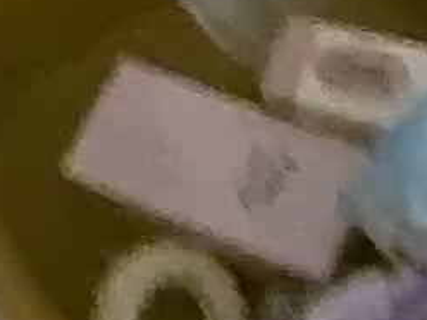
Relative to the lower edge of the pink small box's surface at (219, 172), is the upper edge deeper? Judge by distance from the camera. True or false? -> true
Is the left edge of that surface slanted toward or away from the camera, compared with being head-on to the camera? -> away from the camera
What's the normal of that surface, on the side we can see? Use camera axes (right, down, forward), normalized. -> (-0.19, -0.41, -0.89)
